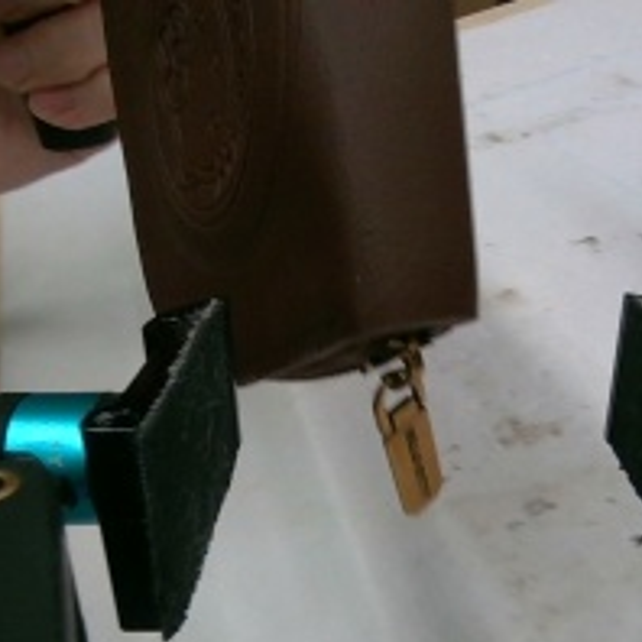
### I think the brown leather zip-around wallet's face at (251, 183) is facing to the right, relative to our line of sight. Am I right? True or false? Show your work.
Normal (right, down, forward): x=-0.79, y=0.15, z=-0.59
Result: false

